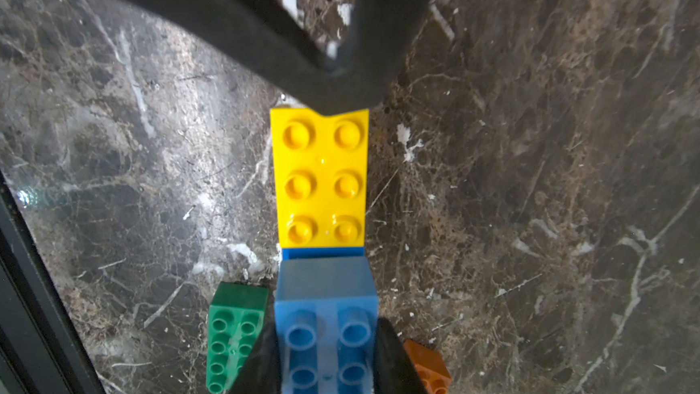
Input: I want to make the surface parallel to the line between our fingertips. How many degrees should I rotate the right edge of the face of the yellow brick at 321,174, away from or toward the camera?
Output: Turn it toward the camera by 3 degrees
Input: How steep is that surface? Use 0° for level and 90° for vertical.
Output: 3 degrees
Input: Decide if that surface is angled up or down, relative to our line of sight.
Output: Down
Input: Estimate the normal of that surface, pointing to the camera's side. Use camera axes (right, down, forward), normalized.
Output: (0.13, 0.34, -0.93)
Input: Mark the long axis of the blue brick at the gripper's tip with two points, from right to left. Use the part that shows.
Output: 364,251 and 282,254
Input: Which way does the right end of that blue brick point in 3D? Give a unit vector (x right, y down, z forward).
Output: (0.99, -0.04, 0.10)
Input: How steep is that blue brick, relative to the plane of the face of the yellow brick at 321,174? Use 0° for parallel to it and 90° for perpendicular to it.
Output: 1 degree
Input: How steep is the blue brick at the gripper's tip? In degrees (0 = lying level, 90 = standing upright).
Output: 2 degrees
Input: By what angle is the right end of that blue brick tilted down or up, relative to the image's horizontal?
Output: Up by 2 degrees
